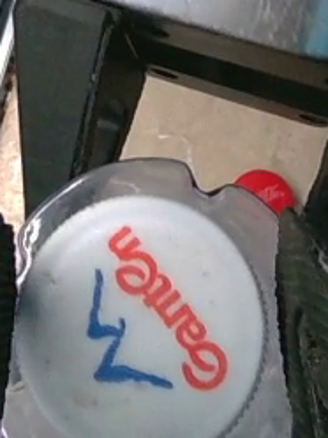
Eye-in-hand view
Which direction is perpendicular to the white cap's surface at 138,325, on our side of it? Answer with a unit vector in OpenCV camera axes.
(-0.07, 0.03, -1.00)

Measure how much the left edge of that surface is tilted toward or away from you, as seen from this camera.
6° away from me

